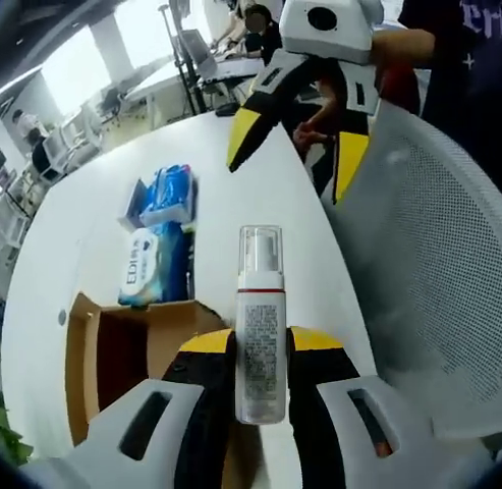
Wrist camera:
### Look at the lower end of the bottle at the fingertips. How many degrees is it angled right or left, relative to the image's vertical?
1° right

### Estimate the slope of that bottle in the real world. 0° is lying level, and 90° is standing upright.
7°

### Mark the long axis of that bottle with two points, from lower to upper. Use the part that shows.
x=262, y=424 and x=259, y=226

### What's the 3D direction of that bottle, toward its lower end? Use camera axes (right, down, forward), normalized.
[0.00, 0.91, -0.41]

